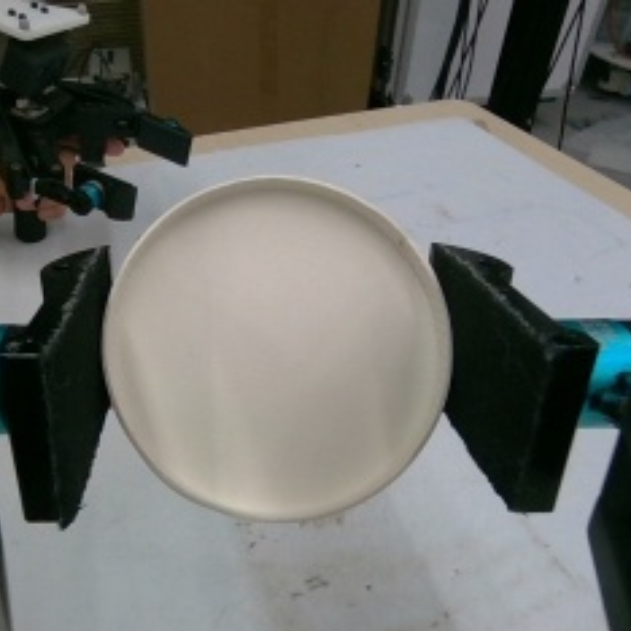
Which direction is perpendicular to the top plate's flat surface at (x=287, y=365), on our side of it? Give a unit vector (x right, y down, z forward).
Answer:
(0.09, 0.01, -1.00)
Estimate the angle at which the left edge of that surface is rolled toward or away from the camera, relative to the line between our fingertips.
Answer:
4° away
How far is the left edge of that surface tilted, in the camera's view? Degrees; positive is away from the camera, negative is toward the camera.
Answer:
-3
